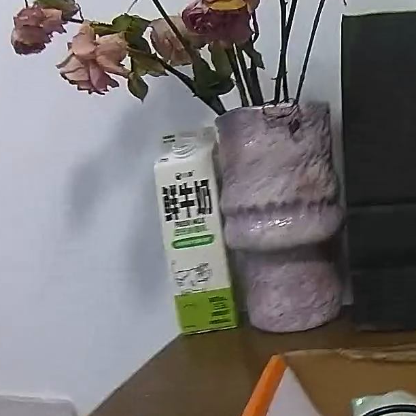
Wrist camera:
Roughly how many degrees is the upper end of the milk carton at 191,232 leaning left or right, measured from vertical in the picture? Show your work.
Ends: upper 177,132; lower 212,332
Result: 10° left
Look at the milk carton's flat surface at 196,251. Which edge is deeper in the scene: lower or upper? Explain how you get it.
Normal (right, down, forward): x=-0.23, y=0.09, z=-0.97
Result: The lower edge
